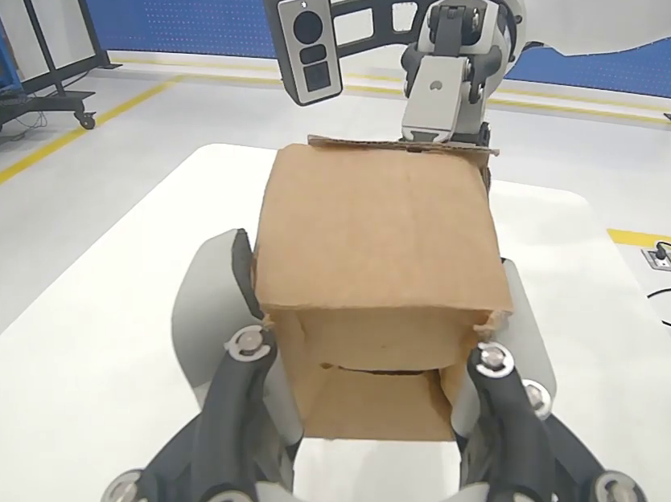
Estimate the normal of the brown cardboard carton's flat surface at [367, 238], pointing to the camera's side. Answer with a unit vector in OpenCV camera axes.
x=-0.07, y=-0.55, z=-0.83
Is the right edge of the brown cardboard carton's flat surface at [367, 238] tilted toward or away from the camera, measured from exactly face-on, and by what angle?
0 degrees
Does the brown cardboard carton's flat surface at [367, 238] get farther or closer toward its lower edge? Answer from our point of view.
closer
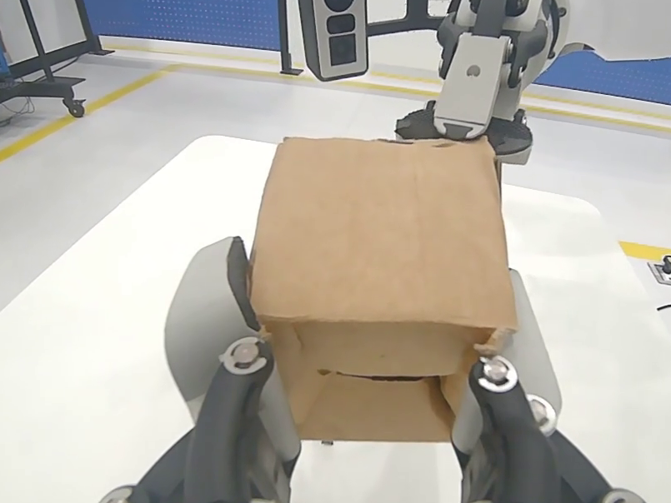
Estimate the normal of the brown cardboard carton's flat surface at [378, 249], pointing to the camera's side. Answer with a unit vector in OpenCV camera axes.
x=0.00, y=-0.65, z=-0.76
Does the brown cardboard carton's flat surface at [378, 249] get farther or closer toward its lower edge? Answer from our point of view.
closer
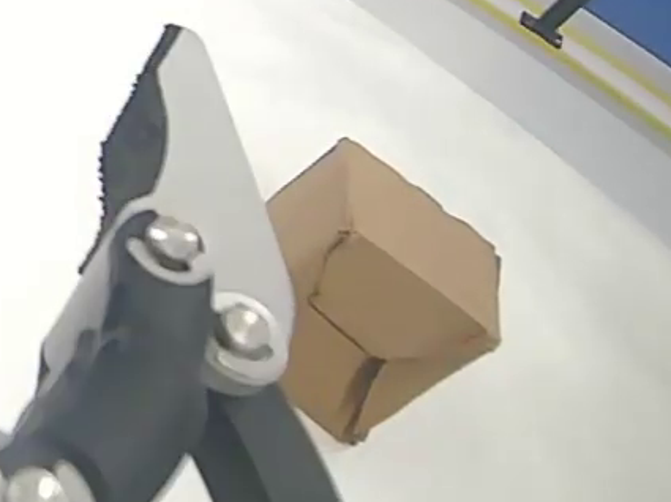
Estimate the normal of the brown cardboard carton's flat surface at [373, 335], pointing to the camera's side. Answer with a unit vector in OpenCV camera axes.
x=-0.09, y=0.50, z=-0.86
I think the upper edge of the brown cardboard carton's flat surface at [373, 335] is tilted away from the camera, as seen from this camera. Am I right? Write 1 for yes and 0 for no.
0
